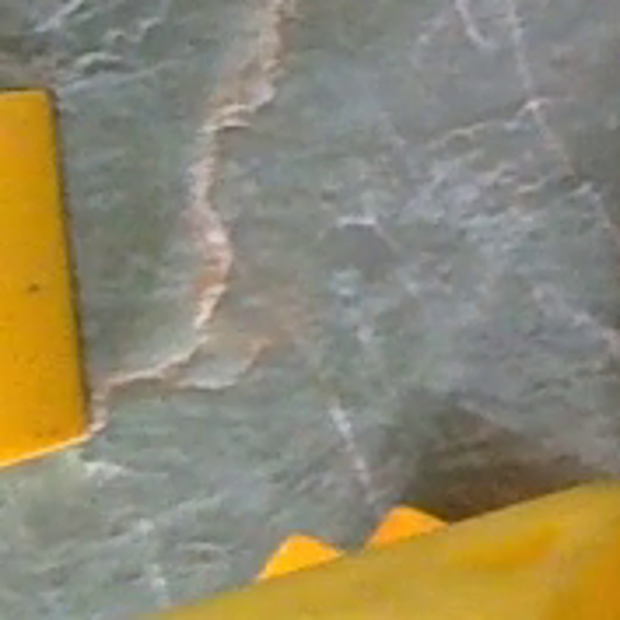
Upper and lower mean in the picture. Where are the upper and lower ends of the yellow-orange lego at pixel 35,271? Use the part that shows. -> 22,91 and 48,455
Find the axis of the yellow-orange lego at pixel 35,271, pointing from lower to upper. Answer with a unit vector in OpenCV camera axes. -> x=-0.11, y=-0.98, z=-0.15
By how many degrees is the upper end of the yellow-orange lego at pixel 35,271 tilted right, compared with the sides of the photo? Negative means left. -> -4
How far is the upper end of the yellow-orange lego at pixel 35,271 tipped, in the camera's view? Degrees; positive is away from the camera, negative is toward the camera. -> -6
